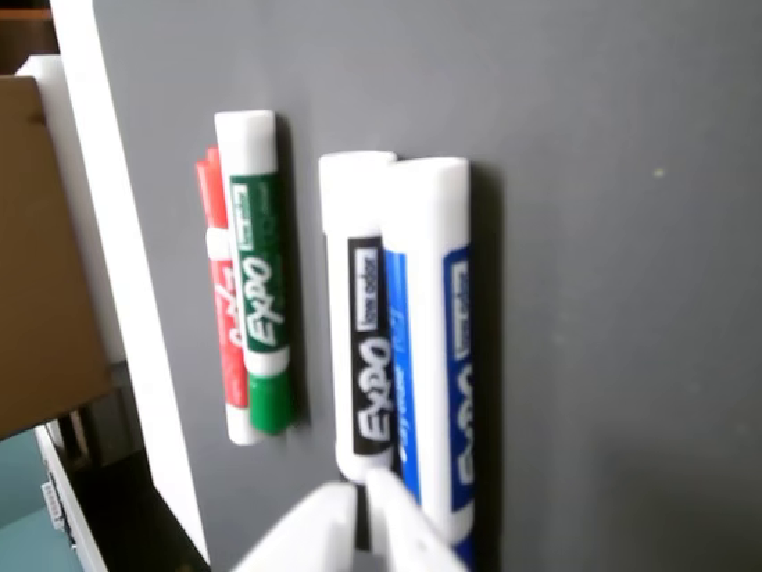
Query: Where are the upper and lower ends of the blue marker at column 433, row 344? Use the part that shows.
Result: column 422, row 158 and column 447, row 565
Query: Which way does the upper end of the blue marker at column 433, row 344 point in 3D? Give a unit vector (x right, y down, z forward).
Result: x=-0.08, y=-0.93, z=-0.36
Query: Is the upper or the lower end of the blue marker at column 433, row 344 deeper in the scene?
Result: the lower end
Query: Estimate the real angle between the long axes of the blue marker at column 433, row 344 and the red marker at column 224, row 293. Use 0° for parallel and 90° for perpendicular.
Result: 4 degrees
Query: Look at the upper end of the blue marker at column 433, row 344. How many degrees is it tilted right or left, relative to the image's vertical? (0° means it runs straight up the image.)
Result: left by 3 degrees
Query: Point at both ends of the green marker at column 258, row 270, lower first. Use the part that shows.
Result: column 274, row 432 and column 242, row 111
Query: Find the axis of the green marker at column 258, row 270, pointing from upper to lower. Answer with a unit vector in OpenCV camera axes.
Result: x=0.01, y=0.91, z=0.41
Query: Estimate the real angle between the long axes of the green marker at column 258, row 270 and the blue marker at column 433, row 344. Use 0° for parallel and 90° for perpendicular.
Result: 5 degrees
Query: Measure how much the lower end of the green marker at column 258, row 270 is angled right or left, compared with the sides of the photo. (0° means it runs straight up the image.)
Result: right by 6 degrees
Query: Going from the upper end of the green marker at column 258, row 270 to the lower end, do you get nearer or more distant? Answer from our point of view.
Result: more distant
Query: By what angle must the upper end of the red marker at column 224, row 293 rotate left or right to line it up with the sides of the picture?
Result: turn it right by 7 degrees
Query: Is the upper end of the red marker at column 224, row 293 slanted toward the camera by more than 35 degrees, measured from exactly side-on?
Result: no
